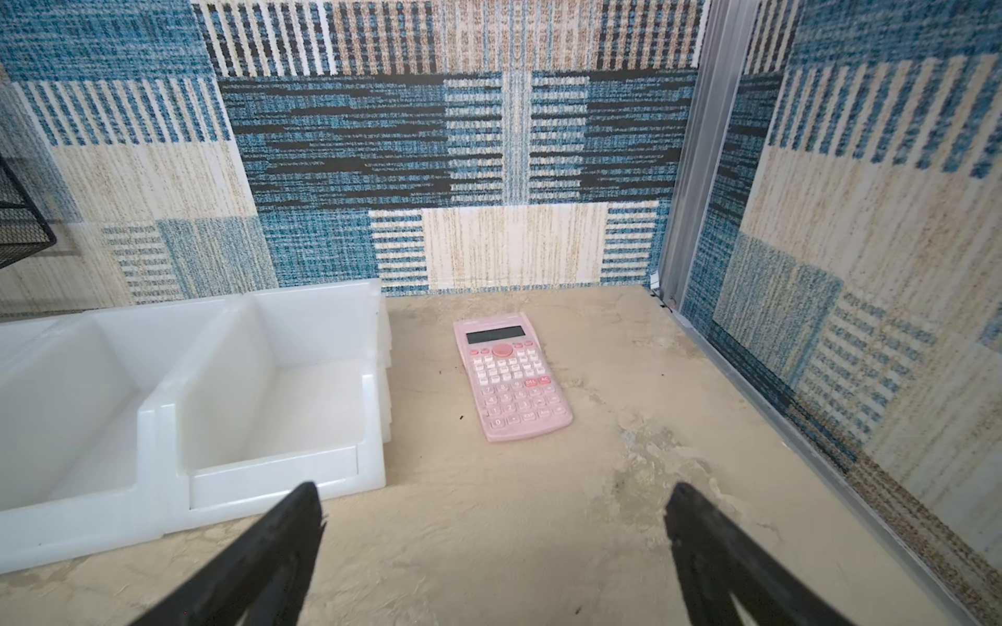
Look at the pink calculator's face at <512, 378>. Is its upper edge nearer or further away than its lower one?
Further away
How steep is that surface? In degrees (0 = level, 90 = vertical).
3 degrees
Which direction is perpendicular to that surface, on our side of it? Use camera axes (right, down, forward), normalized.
(0.01, -0.84, -0.55)
